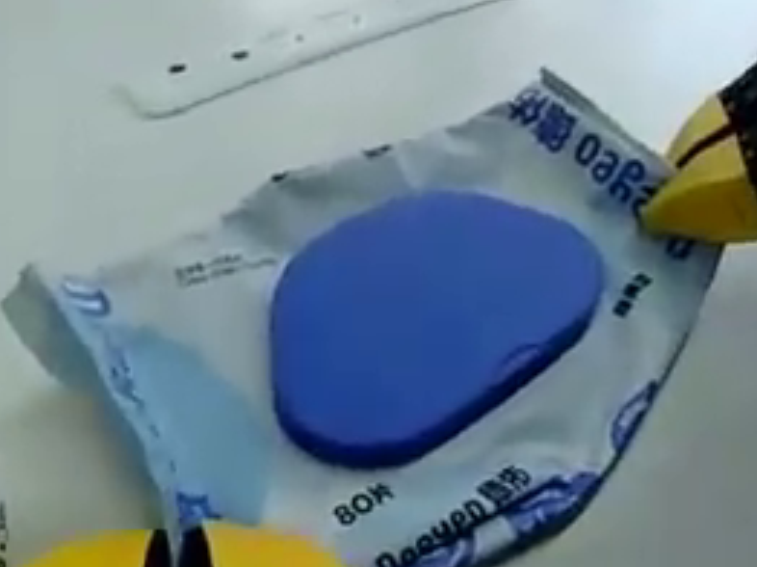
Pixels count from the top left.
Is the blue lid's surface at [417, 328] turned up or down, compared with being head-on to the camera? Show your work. Normal (right, down, forward): [0.07, -0.67, -0.74]
Result: up
